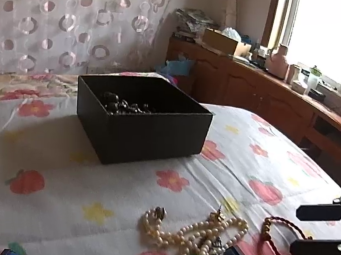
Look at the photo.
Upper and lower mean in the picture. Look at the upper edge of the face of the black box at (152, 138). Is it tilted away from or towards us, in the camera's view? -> Towards
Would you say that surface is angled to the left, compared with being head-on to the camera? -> No
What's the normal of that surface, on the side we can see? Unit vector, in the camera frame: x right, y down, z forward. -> x=0.48, y=0.50, z=-0.72
